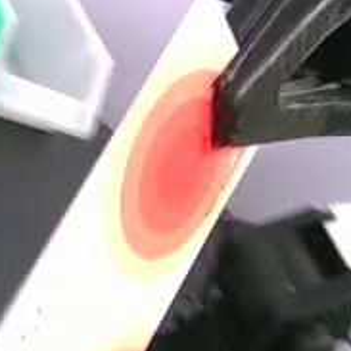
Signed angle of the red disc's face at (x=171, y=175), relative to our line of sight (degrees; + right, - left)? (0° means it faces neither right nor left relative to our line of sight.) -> 59
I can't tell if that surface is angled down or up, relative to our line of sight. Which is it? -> down
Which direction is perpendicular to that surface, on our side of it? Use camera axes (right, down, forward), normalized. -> x=0.82, y=0.29, z=-0.49
